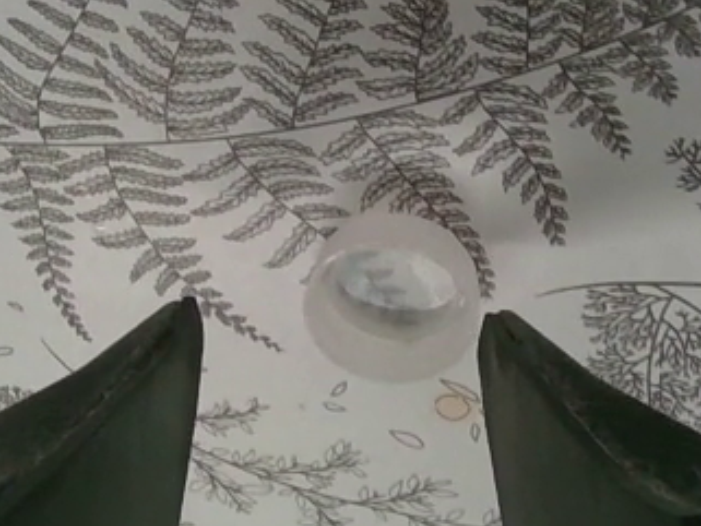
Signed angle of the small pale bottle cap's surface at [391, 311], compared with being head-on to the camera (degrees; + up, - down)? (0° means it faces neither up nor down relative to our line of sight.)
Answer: -37
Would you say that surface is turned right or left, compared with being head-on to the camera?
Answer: Left
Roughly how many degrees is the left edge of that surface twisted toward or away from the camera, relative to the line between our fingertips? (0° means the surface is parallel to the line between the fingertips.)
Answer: 9° away
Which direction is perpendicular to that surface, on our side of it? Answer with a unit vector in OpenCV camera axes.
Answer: (-0.16, 0.55, -0.82)
